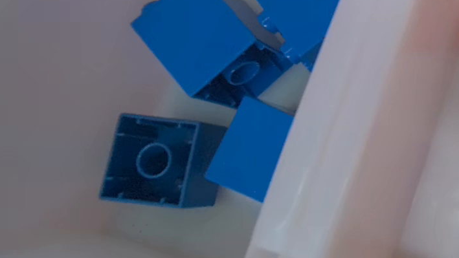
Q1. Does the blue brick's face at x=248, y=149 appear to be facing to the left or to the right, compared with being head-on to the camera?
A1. left

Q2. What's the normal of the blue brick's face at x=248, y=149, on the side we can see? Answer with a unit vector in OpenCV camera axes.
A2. x=-0.53, y=-0.13, z=-0.84

